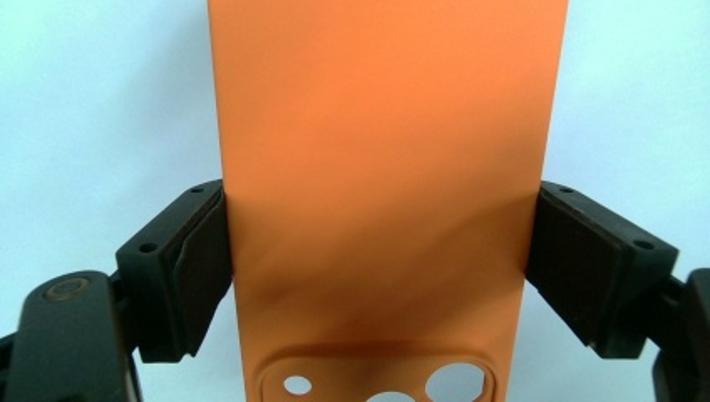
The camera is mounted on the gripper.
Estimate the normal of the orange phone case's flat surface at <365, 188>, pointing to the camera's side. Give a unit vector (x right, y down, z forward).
x=0.00, y=0.27, z=-0.96
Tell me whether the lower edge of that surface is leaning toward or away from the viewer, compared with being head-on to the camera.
Away from the viewer
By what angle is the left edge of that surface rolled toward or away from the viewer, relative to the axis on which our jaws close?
0°
